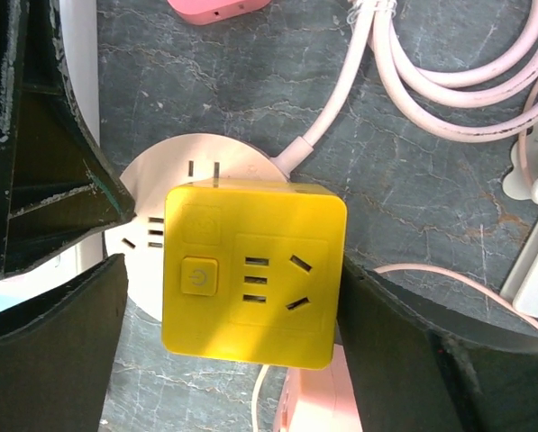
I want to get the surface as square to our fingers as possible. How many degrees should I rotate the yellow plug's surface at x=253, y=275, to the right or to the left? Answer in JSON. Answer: {"turn": "right", "degrees": 7}
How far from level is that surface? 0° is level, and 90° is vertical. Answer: 4 degrees
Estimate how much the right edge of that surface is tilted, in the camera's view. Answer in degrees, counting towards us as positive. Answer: 2
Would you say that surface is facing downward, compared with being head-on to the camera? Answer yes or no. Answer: Yes
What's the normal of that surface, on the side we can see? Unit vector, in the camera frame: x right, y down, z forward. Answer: x=0.01, y=0.13, z=-0.99
